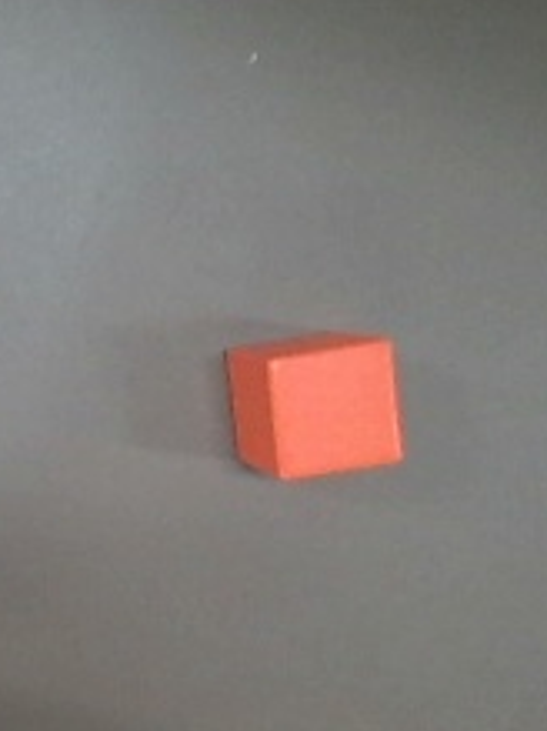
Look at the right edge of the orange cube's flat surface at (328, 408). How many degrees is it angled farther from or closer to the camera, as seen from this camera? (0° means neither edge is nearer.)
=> Farther by 23°
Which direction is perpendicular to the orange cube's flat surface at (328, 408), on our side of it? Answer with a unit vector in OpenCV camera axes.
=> (0.35, 0.09, -0.93)
